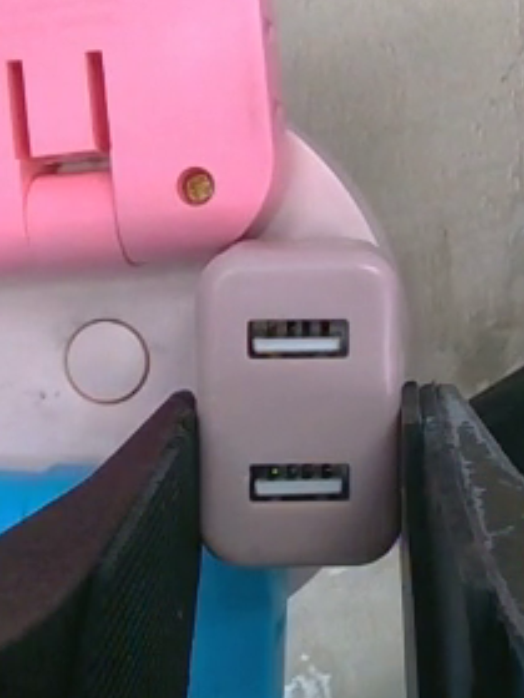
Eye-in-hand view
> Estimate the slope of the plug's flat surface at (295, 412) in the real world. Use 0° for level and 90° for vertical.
23°
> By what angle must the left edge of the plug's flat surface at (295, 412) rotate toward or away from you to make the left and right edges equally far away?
turn it 3° toward me
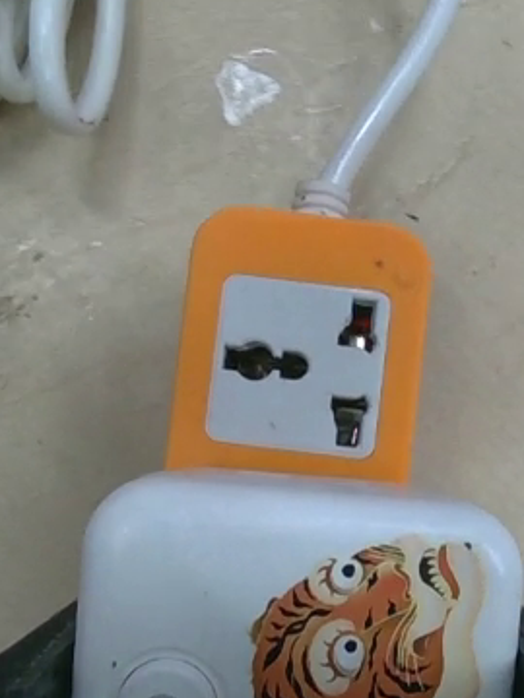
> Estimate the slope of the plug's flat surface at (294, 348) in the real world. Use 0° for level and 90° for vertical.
3°
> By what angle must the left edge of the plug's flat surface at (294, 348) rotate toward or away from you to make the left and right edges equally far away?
turn it 3° away from me
